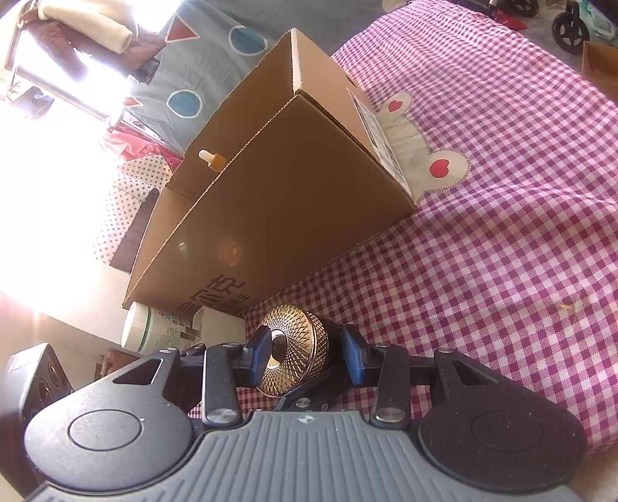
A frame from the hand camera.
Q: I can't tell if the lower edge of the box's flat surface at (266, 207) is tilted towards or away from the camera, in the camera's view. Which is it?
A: Away
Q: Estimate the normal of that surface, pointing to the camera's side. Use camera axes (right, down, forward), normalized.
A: [0.07, 0.80, -0.59]
